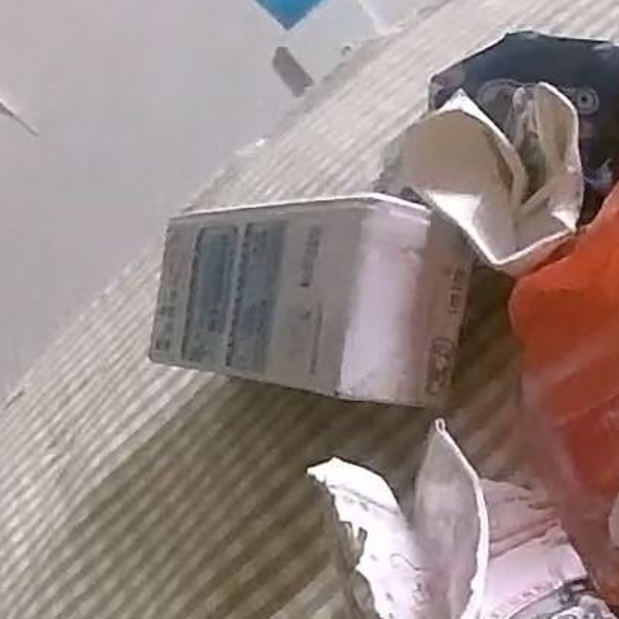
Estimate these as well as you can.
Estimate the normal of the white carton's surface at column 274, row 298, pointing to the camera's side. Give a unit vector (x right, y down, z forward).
x=-0.81, y=-0.15, z=-0.56
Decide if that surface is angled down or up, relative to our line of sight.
Up
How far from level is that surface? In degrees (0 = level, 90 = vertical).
29 degrees
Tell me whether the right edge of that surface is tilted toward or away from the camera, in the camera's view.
Toward the camera
